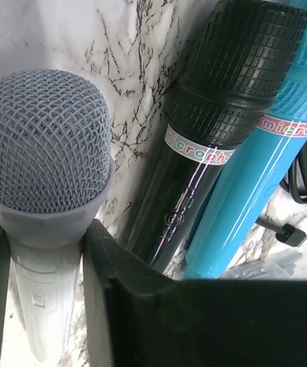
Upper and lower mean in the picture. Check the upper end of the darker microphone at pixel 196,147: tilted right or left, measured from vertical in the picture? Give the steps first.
Ends: upper 271,2; lower 137,259
Result: Right
